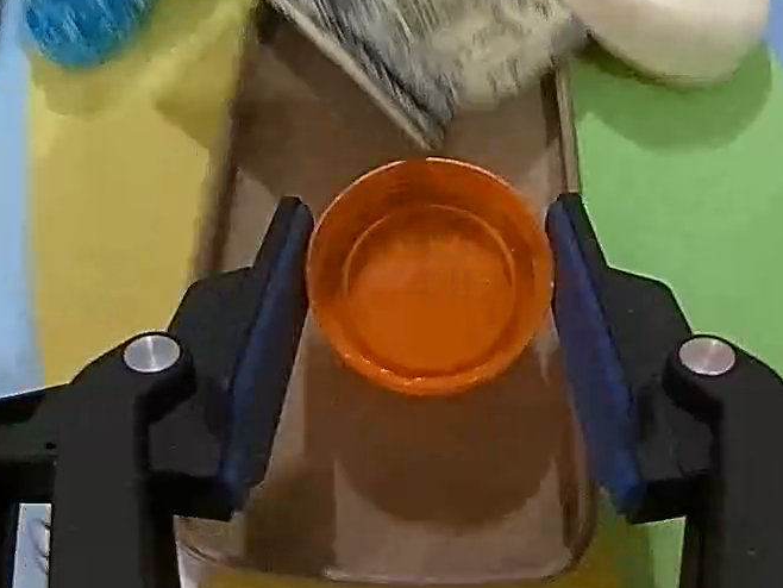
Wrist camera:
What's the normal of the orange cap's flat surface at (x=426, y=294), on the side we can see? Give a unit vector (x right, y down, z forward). [0.02, -0.18, -0.98]
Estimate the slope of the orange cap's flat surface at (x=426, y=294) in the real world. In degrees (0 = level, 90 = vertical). 9 degrees
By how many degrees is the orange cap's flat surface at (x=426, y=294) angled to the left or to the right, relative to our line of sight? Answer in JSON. {"direction": "right", "degrees": 4}
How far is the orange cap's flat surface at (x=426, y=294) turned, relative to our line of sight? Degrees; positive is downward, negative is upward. -11
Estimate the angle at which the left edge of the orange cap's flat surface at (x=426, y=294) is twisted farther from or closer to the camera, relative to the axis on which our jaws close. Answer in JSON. {"direction": "closer", "degrees": 3}
